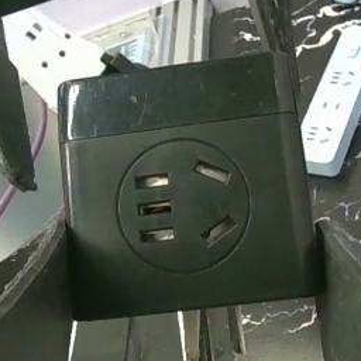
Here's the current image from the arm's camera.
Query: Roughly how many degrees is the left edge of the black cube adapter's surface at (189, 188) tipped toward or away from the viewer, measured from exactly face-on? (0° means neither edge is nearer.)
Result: Away by 6°
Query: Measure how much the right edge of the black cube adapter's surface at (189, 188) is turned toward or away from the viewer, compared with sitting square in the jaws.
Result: Toward by 4°
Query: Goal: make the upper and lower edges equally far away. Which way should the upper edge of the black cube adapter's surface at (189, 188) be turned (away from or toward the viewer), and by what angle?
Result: Turn it toward the viewer by 6°
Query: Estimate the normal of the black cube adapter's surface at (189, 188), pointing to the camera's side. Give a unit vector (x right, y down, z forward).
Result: x=-0.12, y=-0.11, z=-0.99
